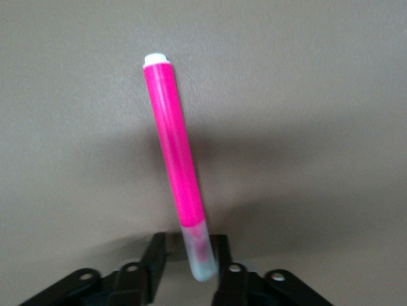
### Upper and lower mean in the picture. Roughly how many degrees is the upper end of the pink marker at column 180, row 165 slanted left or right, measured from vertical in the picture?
13 deg left

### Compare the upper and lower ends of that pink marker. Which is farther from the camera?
The lower end

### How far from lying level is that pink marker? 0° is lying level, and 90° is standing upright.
1 deg

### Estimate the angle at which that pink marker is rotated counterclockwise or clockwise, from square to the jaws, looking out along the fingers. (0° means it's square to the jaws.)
10 deg counterclockwise

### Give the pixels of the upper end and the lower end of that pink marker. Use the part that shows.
column 155, row 53 and column 205, row 280

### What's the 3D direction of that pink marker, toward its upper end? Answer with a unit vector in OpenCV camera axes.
(-0.20, -0.97, -0.15)

